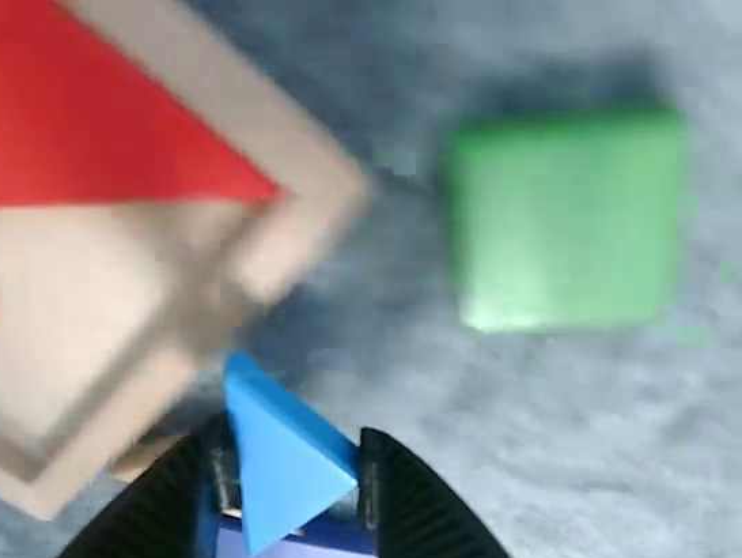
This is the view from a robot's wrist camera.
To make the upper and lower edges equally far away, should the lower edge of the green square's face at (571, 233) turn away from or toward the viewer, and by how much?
turn it toward the viewer by 24 degrees
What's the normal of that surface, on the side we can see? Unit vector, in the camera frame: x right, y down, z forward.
(-0.03, 0.45, -0.89)
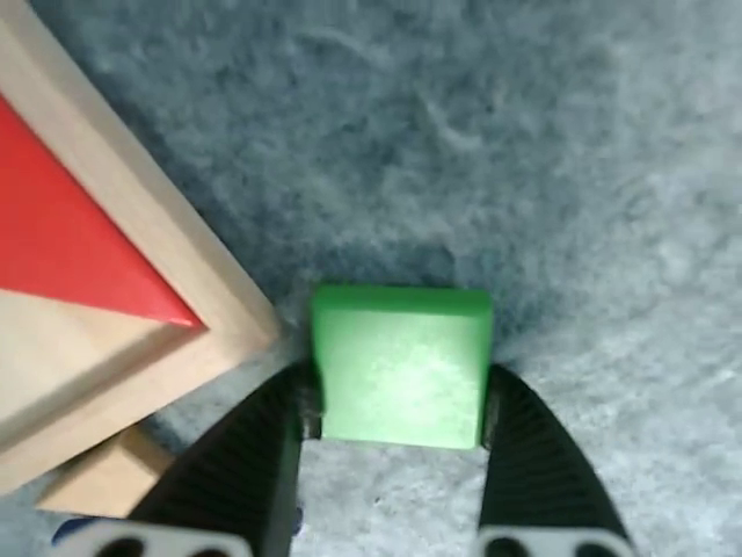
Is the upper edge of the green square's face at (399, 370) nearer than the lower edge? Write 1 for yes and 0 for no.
1
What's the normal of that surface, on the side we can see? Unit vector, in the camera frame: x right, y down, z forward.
(-0.13, 0.38, -0.91)
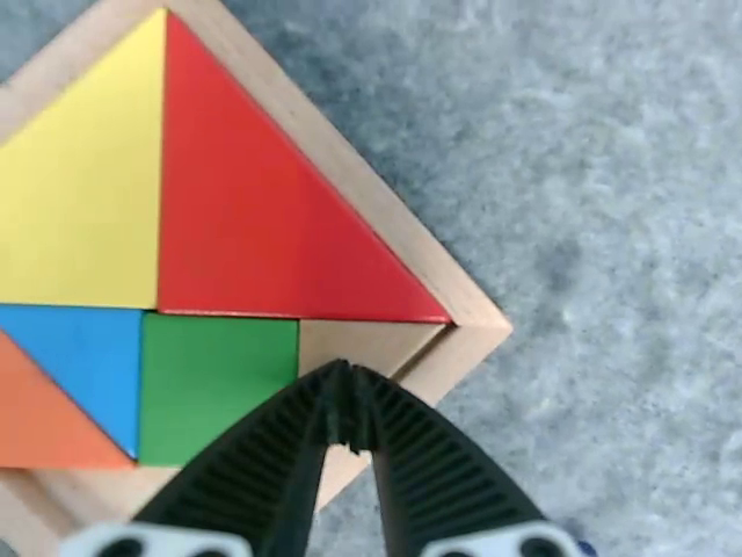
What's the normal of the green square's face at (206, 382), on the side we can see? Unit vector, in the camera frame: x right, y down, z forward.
(0.03, 0.01, -1.00)
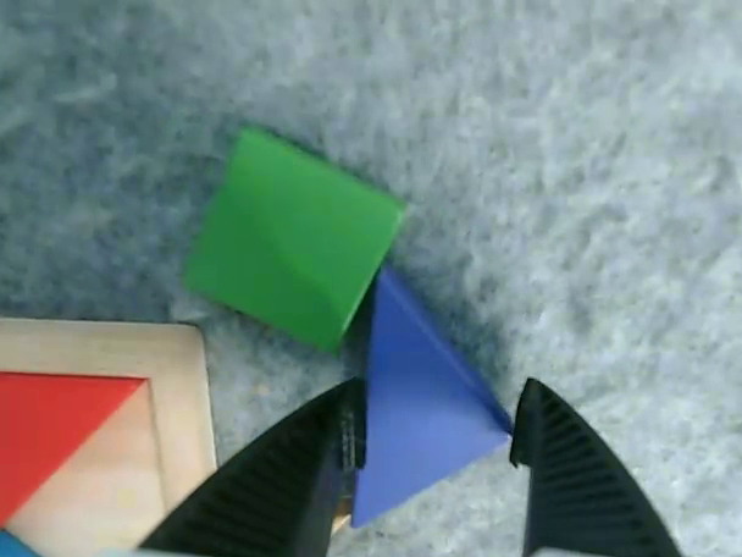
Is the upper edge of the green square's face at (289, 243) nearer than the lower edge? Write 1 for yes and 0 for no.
1
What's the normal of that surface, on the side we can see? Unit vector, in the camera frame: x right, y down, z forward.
(-0.10, 0.26, -0.96)
